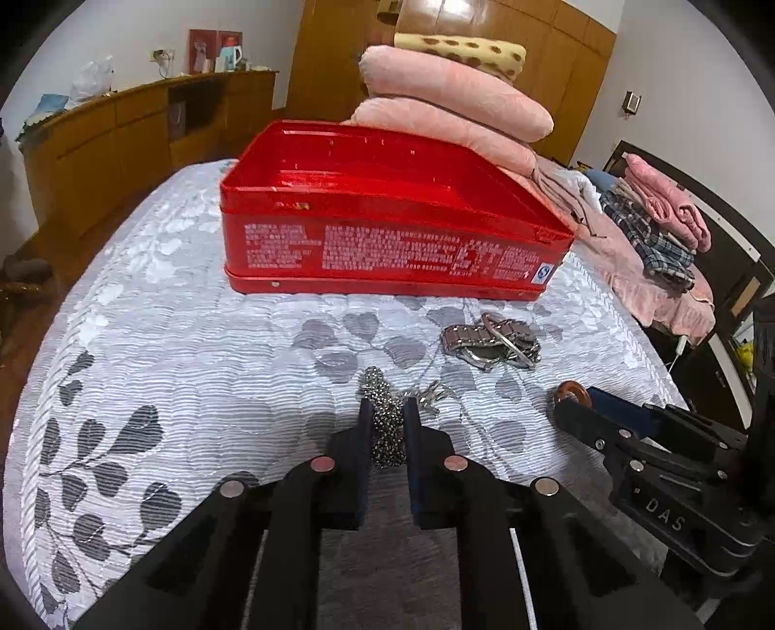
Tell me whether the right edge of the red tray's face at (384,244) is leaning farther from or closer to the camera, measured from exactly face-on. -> Farther from the camera
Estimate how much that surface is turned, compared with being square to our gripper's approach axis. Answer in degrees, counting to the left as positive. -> -13
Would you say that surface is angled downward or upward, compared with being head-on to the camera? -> Downward
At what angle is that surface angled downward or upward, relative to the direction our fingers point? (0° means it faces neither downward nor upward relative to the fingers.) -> Downward by 34 degrees
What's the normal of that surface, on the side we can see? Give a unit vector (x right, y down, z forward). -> [0.20, 0.71, -0.67]
